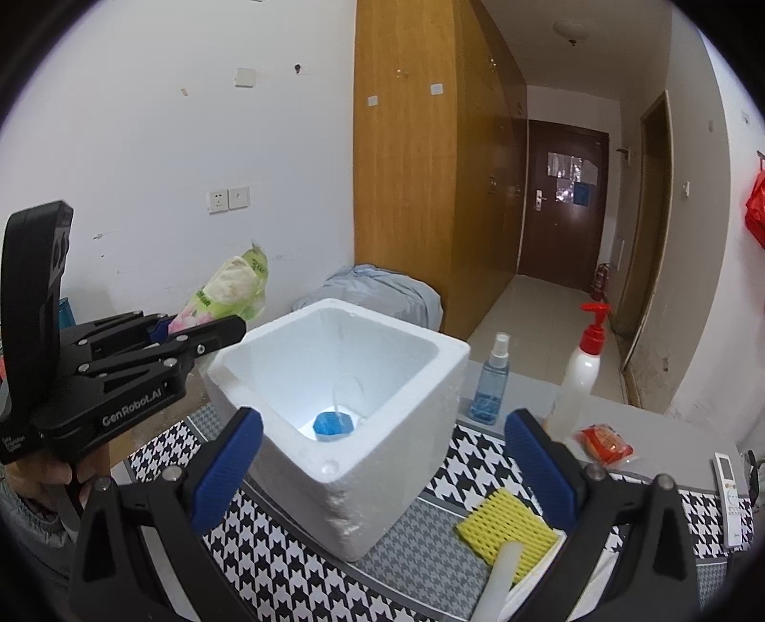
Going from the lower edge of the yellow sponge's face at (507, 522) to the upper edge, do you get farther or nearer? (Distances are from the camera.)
Farther

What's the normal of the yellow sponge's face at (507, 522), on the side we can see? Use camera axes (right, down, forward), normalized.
(-0.04, -0.89, -0.46)

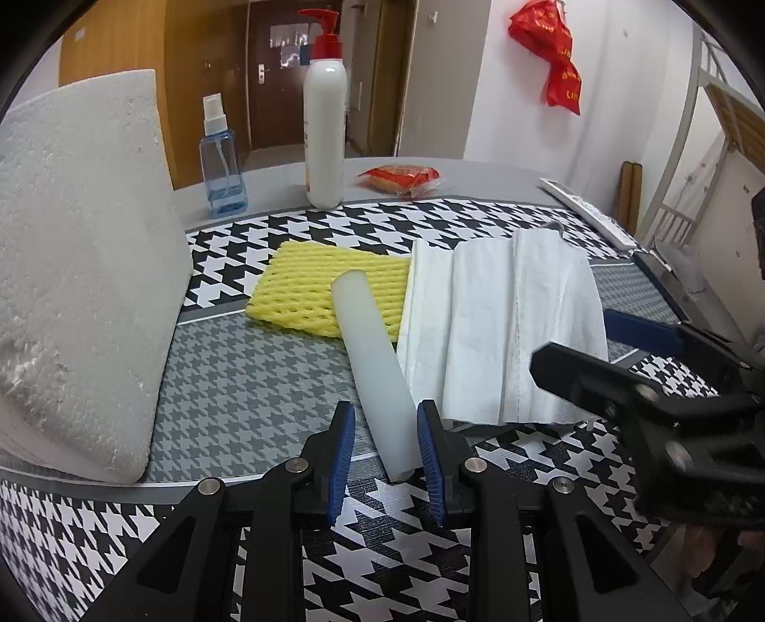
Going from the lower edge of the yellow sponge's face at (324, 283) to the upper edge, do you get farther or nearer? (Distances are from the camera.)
Farther

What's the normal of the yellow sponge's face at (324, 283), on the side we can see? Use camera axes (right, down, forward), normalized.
(0.09, -0.65, -0.76)

